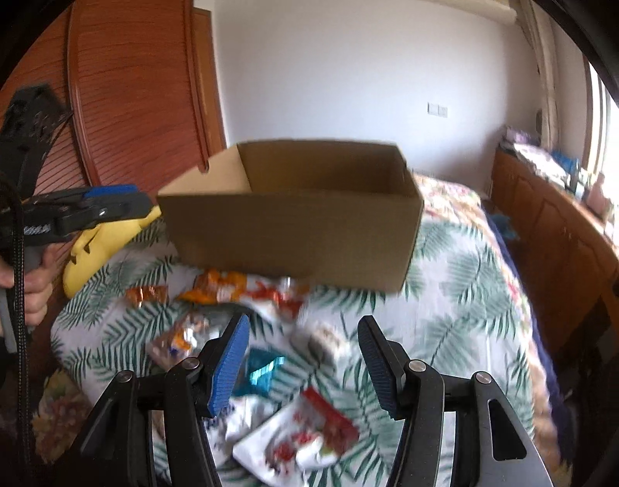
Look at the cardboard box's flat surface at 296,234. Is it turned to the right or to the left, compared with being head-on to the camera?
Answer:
To the left.
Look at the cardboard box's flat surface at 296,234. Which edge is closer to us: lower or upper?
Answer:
The upper edge.
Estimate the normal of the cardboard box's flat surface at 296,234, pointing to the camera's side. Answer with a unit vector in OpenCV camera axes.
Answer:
[-0.20, 0.62, -0.76]
